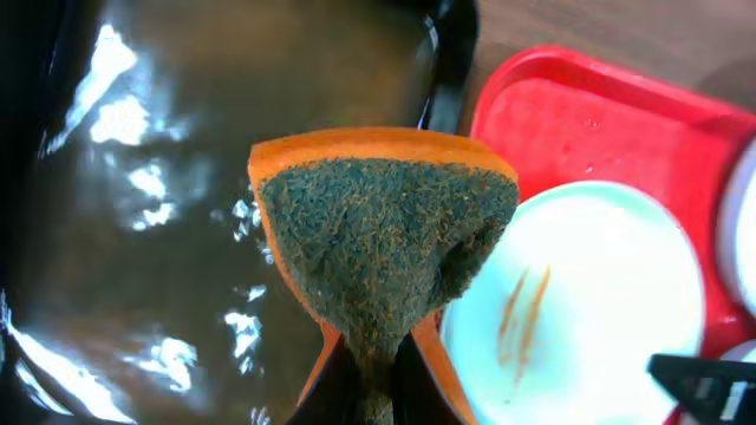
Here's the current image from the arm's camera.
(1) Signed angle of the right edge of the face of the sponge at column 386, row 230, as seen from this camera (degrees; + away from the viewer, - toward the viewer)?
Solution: 7
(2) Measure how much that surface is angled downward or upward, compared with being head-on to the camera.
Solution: 13 degrees down
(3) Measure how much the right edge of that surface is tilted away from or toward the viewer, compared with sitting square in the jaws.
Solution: 5 degrees away
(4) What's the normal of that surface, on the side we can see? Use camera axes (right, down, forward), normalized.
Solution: (0.09, 0.17, -0.98)
